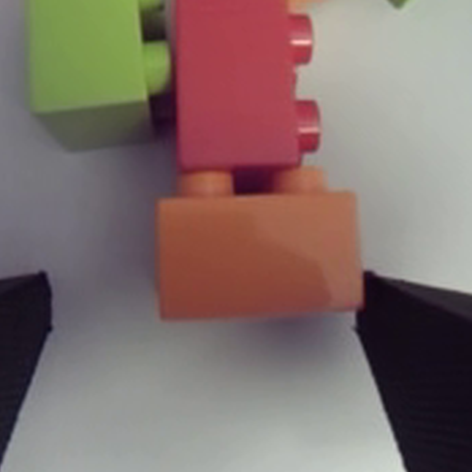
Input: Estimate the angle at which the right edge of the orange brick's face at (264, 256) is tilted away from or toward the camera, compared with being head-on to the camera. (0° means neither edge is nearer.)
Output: 7 degrees away.
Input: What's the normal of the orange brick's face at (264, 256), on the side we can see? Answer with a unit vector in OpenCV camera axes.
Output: [0.07, -0.01, -1.00]
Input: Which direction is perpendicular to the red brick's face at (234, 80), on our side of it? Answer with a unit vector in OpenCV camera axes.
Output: [0.07, -0.05, -1.00]
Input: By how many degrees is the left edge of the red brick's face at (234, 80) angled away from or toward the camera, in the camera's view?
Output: 4 degrees toward.
